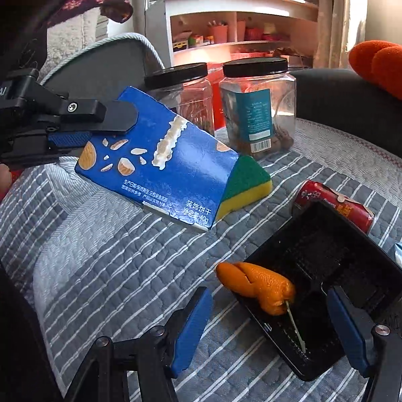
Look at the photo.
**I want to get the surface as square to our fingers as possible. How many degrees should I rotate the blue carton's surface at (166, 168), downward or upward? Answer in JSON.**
{"turn": "down", "degrees": 12}

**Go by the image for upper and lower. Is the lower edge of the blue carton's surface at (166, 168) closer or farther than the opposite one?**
Closer.

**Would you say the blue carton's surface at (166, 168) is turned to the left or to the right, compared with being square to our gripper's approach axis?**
Right.

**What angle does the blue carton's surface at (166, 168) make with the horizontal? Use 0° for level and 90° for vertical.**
52°.

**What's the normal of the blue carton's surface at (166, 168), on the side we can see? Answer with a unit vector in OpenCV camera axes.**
x=0.36, y=-0.10, z=-0.93

